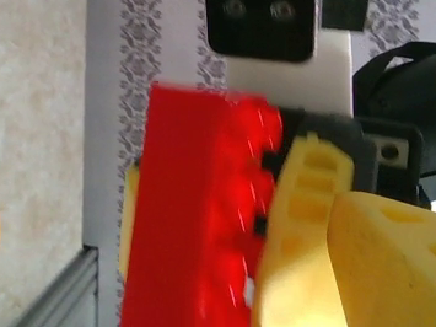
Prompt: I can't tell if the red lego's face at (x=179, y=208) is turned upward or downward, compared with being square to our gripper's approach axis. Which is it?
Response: upward

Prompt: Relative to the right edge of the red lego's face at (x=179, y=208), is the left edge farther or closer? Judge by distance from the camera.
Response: farther

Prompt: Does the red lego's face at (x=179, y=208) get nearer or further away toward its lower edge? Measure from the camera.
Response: further away

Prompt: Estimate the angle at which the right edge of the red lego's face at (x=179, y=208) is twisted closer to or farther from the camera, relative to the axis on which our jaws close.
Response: closer to the camera by 24 degrees

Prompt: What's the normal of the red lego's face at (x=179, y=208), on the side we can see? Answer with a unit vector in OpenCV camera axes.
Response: [-0.30, 0.09, -0.95]

